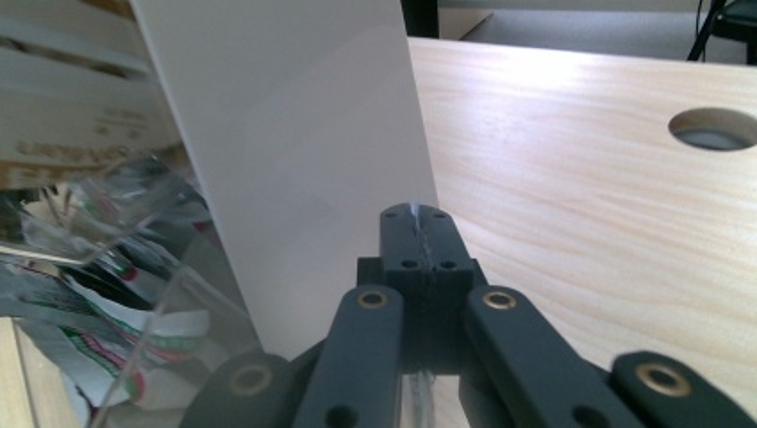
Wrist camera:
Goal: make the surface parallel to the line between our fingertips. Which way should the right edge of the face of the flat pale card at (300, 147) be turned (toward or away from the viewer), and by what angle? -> turn it toward the viewer by 45 deg
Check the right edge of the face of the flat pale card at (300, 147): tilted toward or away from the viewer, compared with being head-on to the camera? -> away
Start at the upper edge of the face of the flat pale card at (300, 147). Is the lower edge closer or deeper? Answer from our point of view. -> deeper
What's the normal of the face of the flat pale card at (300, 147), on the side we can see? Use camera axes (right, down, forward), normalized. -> (0.71, 0.34, -0.62)
